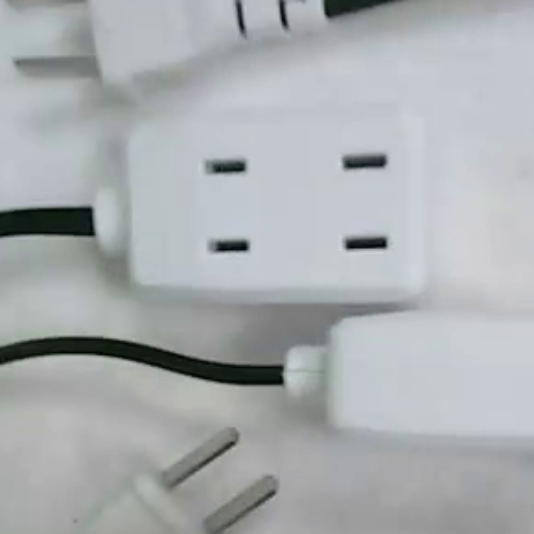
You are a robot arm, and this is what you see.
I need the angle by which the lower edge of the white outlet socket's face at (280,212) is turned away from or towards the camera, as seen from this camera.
Towards the camera by 6 degrees

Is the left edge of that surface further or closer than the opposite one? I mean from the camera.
Further

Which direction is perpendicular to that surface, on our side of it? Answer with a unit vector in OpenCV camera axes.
[-0.21, -0.04, -0.98]

